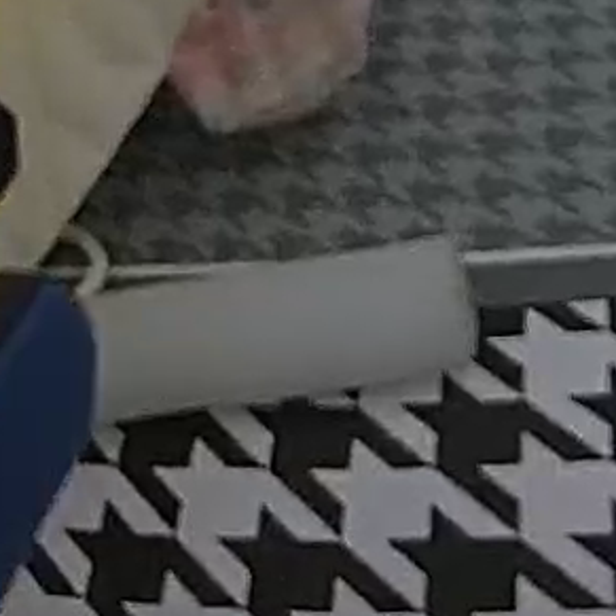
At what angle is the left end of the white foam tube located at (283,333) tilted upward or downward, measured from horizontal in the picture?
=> 7 degrees down
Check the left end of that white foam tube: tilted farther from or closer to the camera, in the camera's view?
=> farther
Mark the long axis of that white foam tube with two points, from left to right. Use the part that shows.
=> (89,355) and (476,306)
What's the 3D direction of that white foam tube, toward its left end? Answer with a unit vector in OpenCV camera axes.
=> (-0.95, 0.14, 0.27)
